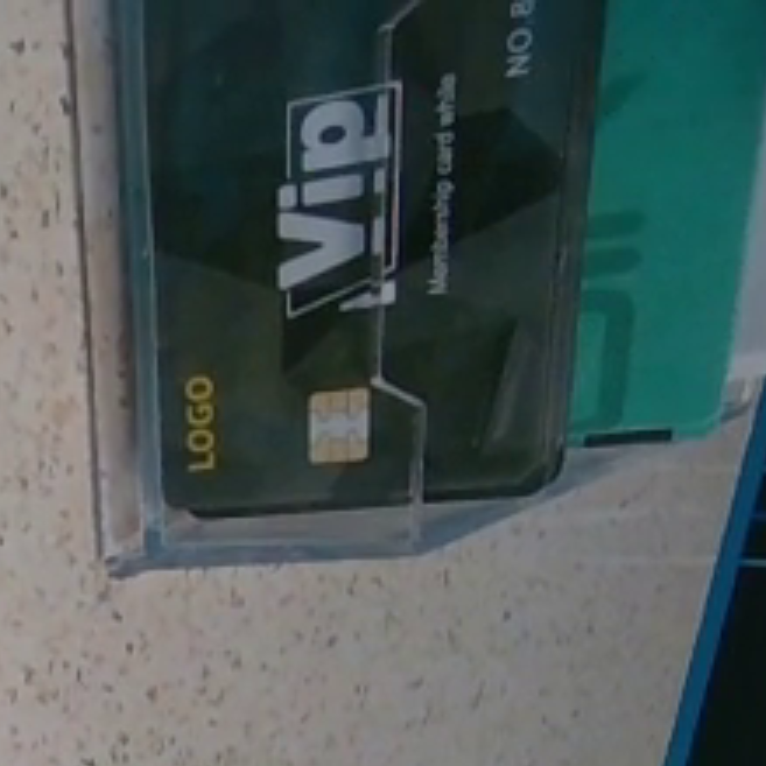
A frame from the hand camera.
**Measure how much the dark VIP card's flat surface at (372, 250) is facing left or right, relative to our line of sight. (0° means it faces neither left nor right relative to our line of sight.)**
0 degrees

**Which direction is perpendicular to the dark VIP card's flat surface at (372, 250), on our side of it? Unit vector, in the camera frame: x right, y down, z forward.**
(0.01, 0.03, -1.00)

